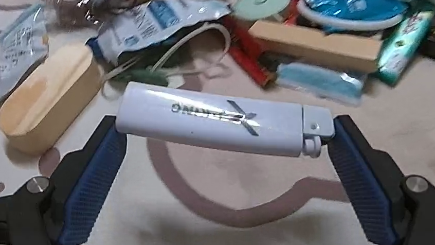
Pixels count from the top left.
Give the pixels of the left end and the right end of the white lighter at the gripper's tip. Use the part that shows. (118, 105) and (333, 135)
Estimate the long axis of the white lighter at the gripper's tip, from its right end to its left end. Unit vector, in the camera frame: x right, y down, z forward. (-0.99, -0.15, 0.00)
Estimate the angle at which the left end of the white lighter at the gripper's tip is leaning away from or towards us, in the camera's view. 2° towards us.
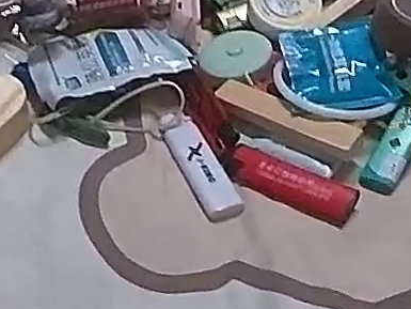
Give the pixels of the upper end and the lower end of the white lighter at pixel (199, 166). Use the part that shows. (168, 114) and (231, 218)
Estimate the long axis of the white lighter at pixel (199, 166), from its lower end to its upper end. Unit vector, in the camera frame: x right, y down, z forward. (-0.42, -0.70, 0.57)
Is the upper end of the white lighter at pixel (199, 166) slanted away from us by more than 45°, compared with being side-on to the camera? No.
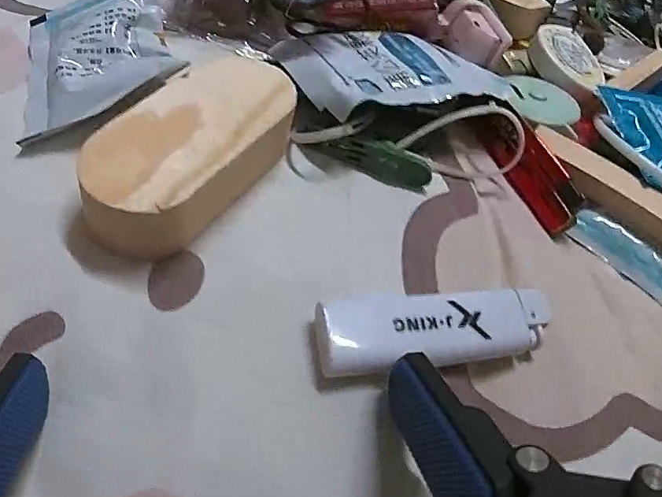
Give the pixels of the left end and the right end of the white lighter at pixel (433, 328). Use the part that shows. (314, 334) and (550, 317)
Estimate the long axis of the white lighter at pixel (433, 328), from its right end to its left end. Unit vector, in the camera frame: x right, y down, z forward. (-0.96, 0.00, -0.27)
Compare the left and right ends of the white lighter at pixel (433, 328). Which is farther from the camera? The right end.
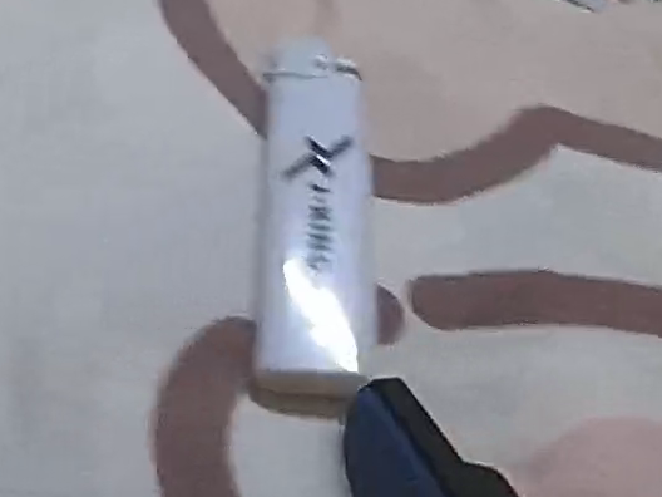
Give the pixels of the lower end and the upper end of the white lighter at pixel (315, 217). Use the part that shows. (304, 394) and (318, 39)
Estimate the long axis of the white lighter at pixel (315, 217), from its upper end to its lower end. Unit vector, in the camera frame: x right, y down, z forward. (-0.02, 0.80, -0.60)
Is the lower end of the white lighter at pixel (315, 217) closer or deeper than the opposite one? Closer.
